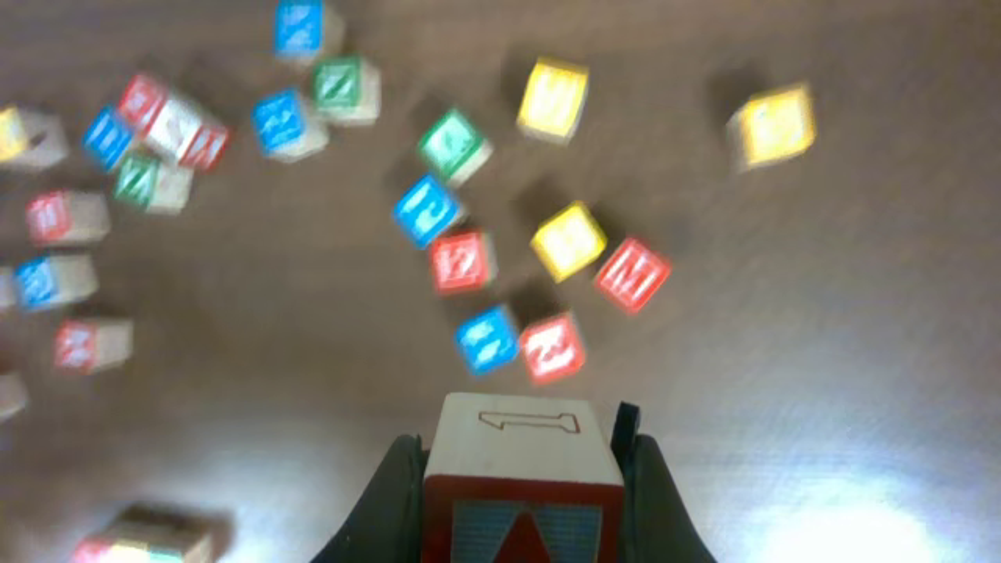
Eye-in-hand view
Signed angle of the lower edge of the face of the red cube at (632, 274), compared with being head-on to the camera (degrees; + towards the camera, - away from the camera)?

-3

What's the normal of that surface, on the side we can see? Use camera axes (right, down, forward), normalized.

(-0.19, 0.07, -0.98)

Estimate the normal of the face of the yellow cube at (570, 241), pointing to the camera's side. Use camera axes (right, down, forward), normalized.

(-0.16, 0.13, -0.98)

